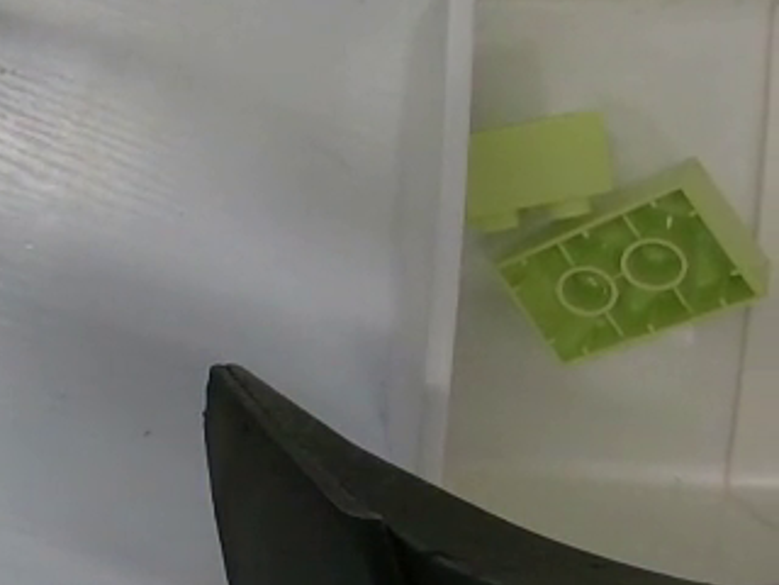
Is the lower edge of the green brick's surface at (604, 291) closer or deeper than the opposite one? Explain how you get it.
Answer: Normal (right, down, forward): (-0.27, 0.31, -0.91)
Result: Deeper
